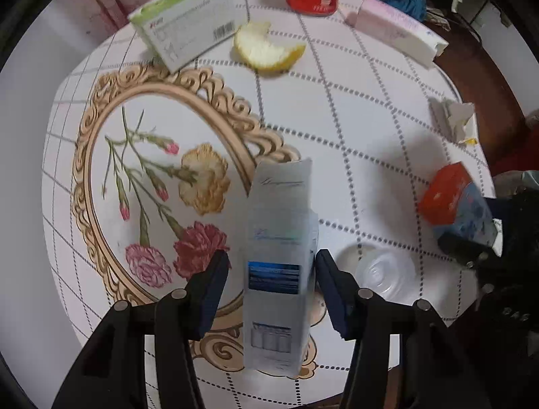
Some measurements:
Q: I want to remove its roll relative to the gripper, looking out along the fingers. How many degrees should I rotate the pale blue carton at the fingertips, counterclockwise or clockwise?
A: Turn it 3 degrees CCW
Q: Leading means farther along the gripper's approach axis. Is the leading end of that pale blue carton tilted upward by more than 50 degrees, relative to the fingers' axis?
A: Yes
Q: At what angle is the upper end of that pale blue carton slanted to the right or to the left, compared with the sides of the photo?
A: 3 degrees right
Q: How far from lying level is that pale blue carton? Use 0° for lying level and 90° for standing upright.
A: 0 degrees
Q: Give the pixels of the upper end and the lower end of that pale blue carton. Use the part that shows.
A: x=284, y=157 and x=271, y=376
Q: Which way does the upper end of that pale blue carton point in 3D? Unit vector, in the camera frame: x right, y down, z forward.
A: (0.05, -0.99, 0.09)
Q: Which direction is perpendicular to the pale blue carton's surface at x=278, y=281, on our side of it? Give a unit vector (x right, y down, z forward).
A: (-0.25, -0.08, -0.97)
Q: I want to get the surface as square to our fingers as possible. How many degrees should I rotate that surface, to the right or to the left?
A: Turn it 16 degrees right
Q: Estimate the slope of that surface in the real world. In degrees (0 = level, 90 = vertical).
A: 12 degrees
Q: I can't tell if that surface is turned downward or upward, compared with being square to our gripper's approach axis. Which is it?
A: Up
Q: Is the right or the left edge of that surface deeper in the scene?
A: Left
